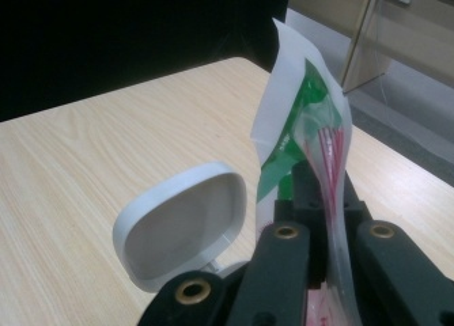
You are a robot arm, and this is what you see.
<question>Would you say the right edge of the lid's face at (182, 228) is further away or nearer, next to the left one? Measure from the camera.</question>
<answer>further away</answer>
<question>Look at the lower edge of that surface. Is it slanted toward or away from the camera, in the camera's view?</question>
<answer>away</answer>
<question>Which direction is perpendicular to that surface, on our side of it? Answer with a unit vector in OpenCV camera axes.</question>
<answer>[0.63, 0.58, -0.52]</answer>
